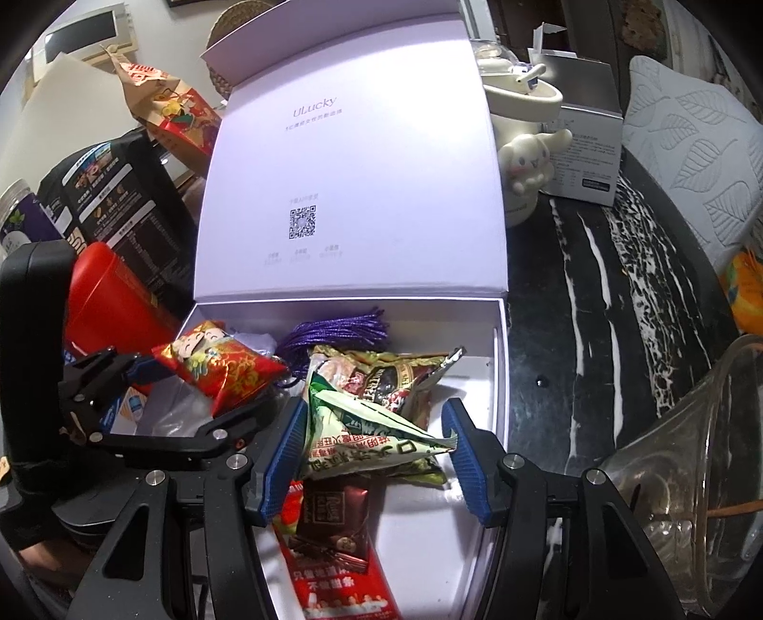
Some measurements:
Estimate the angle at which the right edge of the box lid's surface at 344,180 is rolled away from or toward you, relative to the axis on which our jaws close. Toward by 21°.
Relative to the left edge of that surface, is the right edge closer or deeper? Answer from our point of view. Closer.
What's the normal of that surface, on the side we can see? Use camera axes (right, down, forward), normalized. x=-0.34, y=-0.01, z=-0.94
